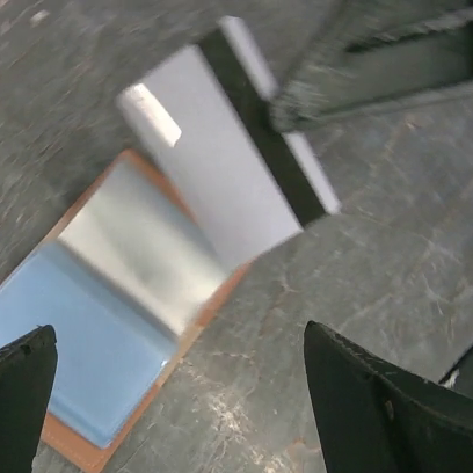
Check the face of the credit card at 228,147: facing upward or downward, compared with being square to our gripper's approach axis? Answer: Upward.
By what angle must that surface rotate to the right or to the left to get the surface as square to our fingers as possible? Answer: Turn it 5° to the left.
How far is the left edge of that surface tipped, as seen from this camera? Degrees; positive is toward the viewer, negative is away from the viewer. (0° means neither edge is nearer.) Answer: 10
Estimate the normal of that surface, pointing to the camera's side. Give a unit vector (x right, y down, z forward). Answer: (0.18, 0.09, -0.98)
